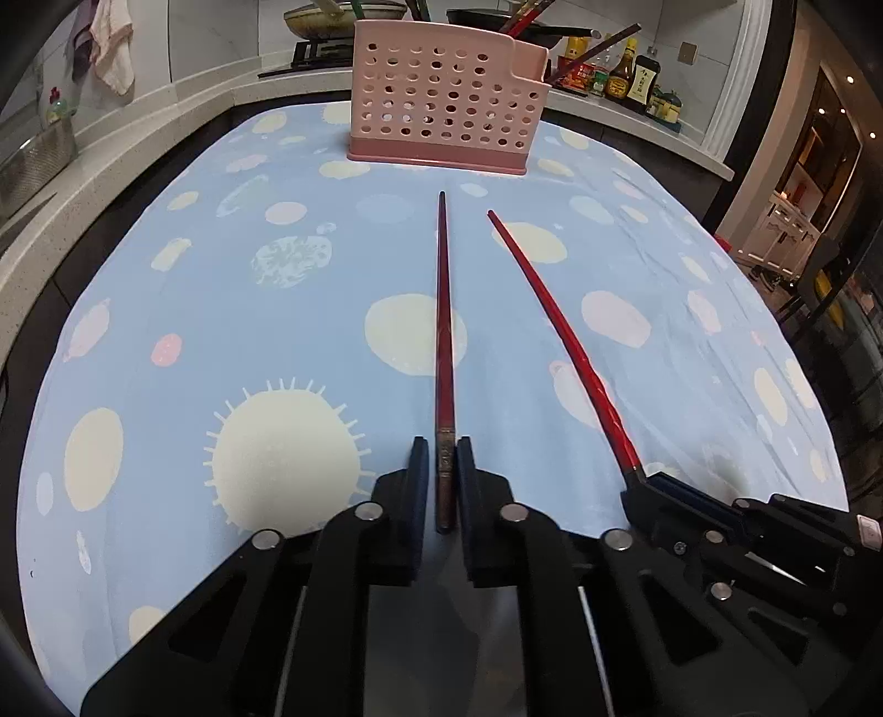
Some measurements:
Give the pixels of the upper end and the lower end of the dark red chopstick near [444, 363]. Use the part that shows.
[442, 191] and [445, 534]

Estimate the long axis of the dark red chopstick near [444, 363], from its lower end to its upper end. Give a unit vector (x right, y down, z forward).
(0.00, -0.80, 0.59)

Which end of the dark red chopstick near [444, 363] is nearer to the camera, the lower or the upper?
Lower

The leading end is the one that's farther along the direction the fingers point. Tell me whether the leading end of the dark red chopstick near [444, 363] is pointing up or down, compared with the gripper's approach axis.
Up

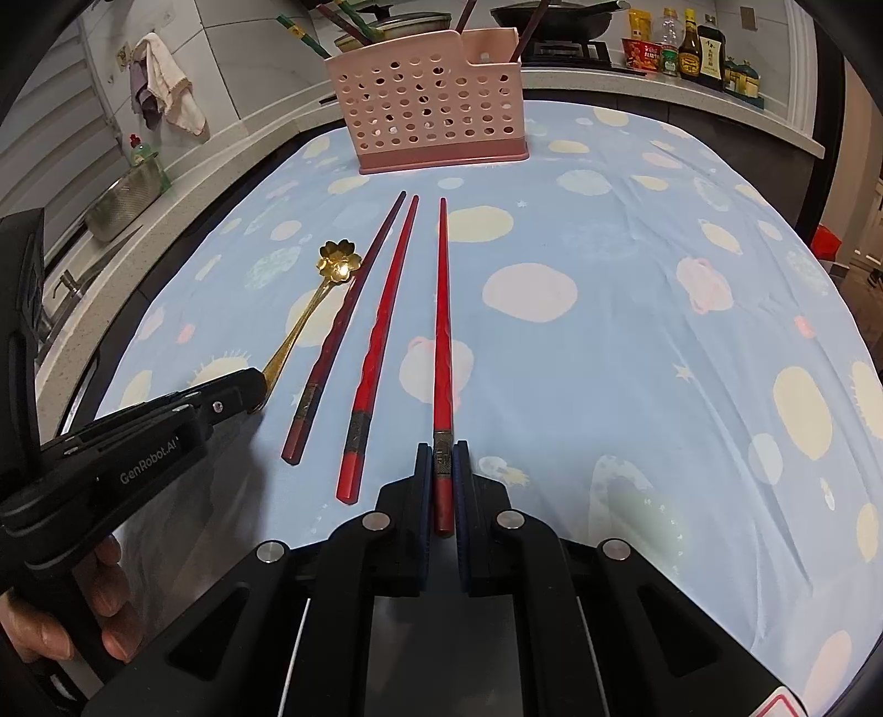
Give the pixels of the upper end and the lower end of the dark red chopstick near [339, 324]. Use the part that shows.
[404, 191] and [289, 463]

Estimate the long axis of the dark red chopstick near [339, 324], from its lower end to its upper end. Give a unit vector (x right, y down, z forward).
(0.14, -0.80, 0.58)

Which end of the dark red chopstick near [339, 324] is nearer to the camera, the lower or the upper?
Lower

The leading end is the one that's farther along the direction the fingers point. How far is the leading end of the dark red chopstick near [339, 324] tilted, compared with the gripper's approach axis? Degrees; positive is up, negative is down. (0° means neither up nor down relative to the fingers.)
41

